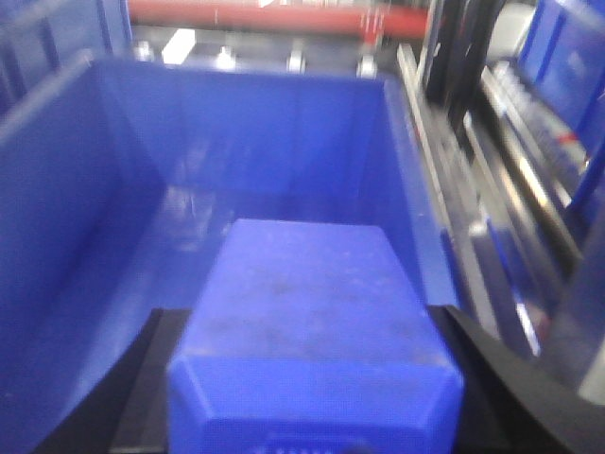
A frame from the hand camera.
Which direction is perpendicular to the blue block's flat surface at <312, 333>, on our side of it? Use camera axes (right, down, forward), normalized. (0.08, -0.93, -0.37)
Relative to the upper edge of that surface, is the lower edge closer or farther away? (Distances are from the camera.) Closer
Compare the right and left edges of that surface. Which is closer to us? The left edge
